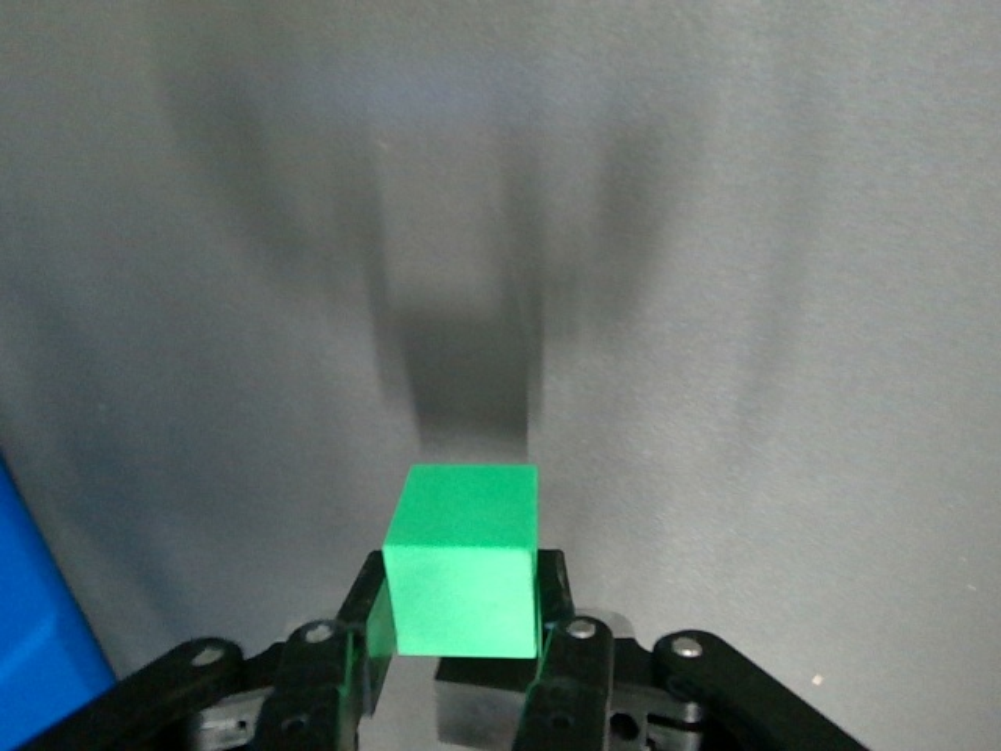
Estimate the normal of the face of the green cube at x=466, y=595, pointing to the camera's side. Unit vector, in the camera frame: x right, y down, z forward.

[-0.06, 0.32, -0.95]

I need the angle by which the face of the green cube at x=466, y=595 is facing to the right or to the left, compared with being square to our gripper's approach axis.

Left by 4°

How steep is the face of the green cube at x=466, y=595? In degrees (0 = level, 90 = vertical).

9°

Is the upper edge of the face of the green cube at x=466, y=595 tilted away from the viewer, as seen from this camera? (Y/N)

N

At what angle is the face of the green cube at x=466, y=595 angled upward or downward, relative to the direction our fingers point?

Down by 14°

